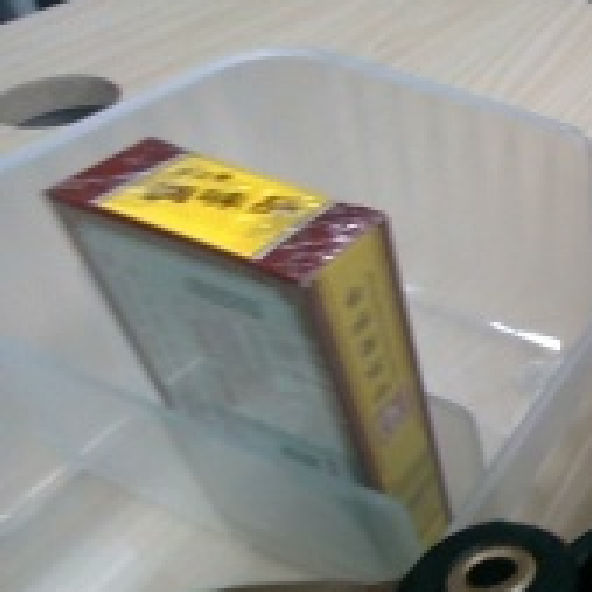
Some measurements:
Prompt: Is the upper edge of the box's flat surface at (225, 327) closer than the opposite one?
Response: yes

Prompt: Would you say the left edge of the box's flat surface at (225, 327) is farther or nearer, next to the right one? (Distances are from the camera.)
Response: farther

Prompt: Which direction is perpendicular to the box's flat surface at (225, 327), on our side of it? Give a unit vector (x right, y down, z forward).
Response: x=-0.63, y=0.61, z=-0.48

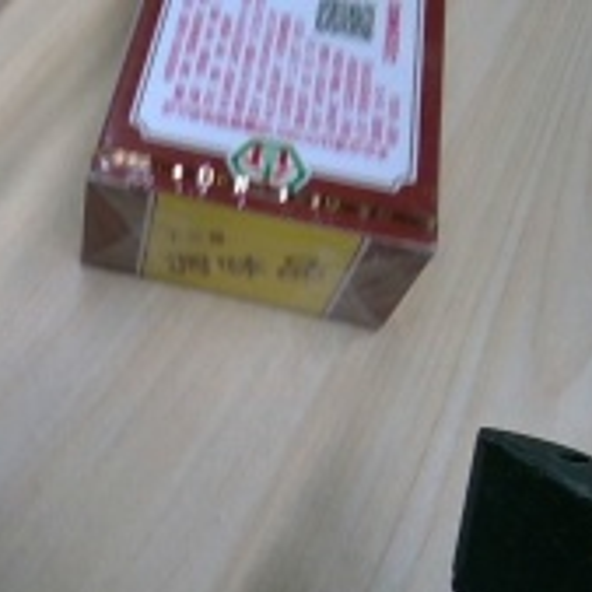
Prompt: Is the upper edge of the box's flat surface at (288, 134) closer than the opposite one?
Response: no

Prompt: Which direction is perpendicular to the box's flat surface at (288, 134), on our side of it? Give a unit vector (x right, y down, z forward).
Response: x=0.26, y=-0.55, z=-0.80

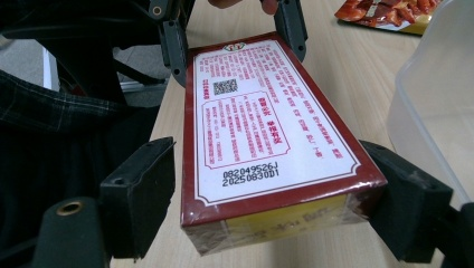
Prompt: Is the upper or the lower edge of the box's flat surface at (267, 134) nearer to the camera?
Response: lower

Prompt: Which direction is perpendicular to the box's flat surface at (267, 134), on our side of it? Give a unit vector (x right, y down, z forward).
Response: x=-0.15, y=-0.71, z=-0.69

